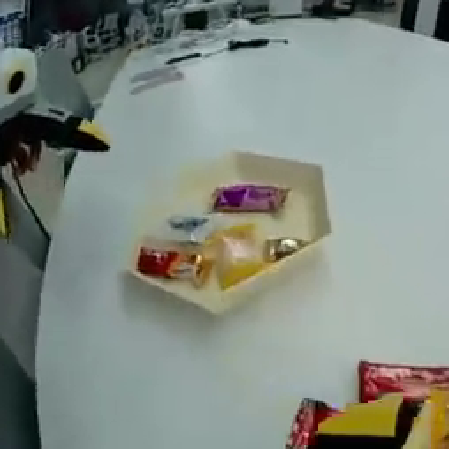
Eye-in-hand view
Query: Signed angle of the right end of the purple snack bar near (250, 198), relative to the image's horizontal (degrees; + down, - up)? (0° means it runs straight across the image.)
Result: 0
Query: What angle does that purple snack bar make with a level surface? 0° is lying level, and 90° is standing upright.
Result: 1 degree
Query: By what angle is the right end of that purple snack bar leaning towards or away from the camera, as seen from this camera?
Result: towards the camera by 17 degrees
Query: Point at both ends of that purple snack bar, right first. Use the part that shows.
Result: (288, 198) and (212, 198)
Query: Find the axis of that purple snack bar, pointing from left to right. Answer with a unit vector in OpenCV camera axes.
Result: x=0.93, y=0.01, z=-0.36
